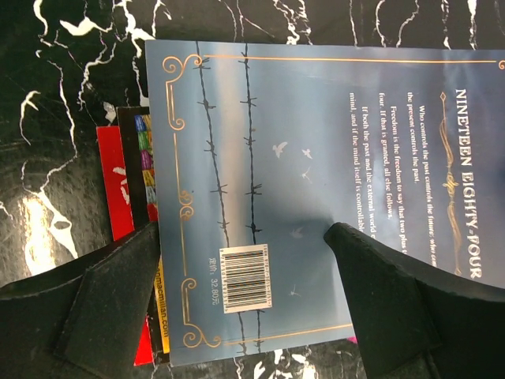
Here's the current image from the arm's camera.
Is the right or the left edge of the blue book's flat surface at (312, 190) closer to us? Left
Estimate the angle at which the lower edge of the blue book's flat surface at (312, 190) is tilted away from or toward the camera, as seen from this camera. 0 degrees
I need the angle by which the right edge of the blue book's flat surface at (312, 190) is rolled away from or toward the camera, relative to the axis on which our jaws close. 11 degrees away
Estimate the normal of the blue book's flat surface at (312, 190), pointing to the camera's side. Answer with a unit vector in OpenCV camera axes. [0.19, 0.00, -0.98]
